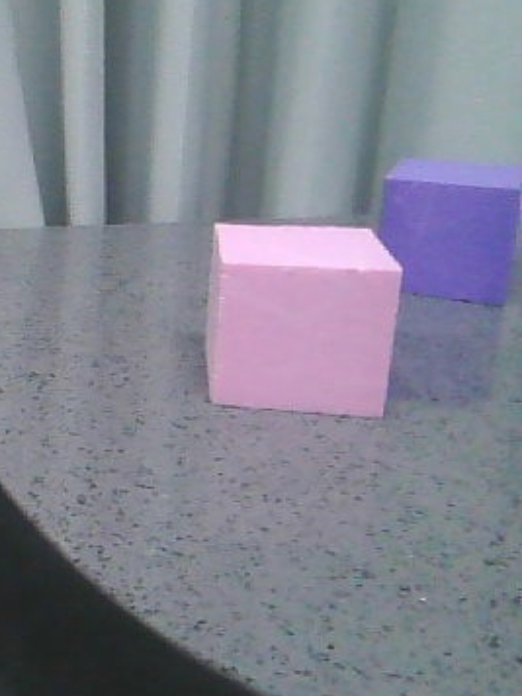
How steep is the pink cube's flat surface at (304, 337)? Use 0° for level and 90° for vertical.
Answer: 90°
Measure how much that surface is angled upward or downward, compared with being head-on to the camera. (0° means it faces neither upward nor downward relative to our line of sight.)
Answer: Down by 21°
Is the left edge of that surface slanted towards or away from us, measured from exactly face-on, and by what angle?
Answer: Towards by 6°
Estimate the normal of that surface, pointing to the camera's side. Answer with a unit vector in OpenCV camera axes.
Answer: x=0.06, y=0.37, z=-0.93
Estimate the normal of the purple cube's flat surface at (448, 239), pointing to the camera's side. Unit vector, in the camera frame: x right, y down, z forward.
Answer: x=-0.26, y=0.34, z=-0.91
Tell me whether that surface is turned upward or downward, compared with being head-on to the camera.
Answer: Down
